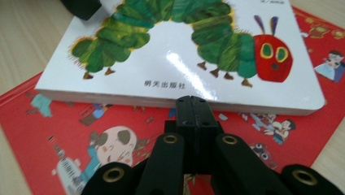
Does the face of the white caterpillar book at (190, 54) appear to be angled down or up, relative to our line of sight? up
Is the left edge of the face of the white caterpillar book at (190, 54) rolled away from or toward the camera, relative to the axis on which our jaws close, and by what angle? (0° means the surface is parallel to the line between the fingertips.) away by 2 degrees
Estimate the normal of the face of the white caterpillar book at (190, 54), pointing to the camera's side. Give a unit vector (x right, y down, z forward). [-0.03, -0.48, -0.88]
